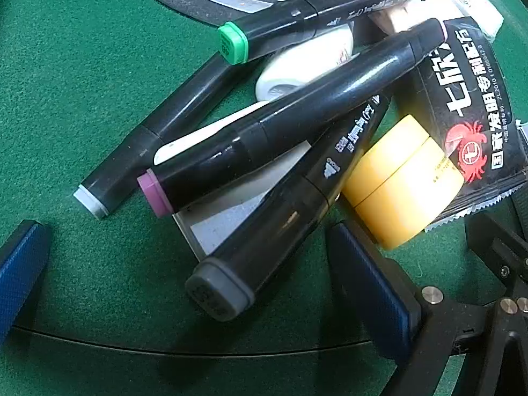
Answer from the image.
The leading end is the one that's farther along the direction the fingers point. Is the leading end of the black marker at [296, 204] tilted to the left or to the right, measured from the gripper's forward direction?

Right

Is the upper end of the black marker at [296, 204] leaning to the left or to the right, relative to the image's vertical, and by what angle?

39° right

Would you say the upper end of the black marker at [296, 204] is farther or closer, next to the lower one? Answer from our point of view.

Farther

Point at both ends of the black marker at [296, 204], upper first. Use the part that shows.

[379, 91] and [201, 307]

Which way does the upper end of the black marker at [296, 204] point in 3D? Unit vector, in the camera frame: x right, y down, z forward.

x=0.59, y=-0.62, z=0.52

